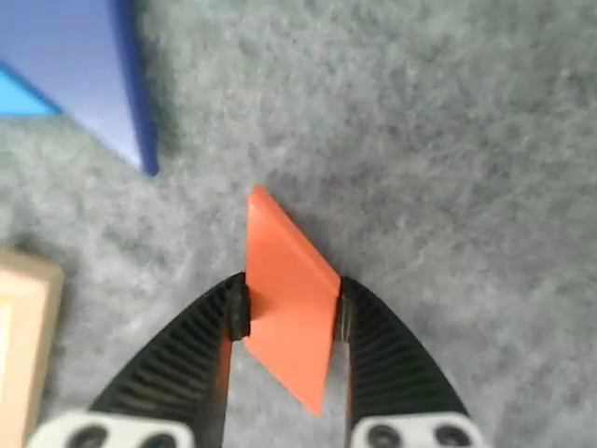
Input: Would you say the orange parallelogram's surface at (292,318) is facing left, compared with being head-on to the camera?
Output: yep
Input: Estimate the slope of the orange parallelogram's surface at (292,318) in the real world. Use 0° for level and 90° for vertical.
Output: 12 degrees
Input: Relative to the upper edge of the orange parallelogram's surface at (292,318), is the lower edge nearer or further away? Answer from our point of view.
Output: further away
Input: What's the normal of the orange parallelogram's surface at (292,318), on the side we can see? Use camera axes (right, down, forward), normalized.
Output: (-0.25, 0.47, -0.85)
